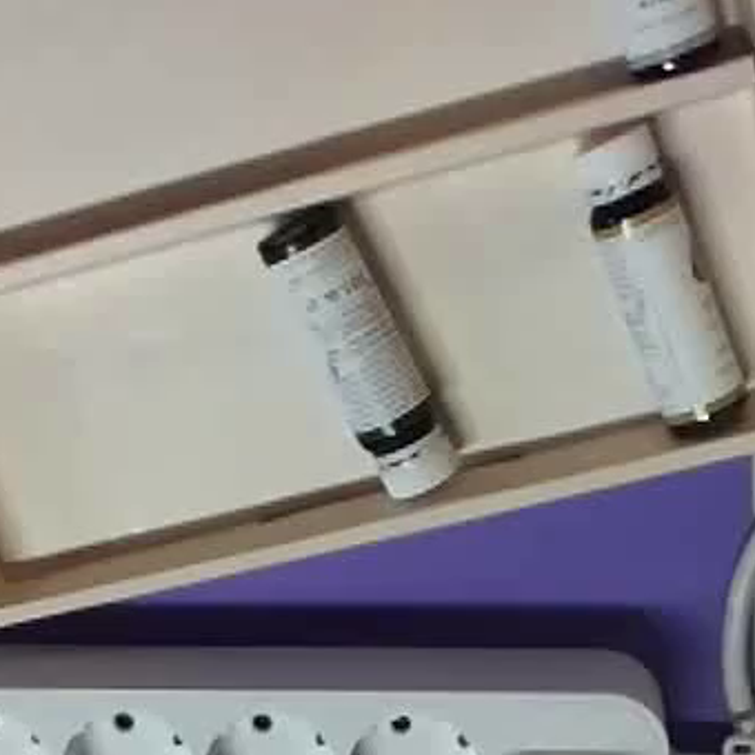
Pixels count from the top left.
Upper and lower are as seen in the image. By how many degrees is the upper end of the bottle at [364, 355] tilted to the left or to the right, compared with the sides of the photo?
left by 26°
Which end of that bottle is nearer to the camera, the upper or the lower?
upper
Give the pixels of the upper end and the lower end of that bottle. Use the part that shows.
[295, 212] and [430, 491]
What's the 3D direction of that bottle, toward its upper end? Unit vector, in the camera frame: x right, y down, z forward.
(-0.43, -0.88, -0.18)
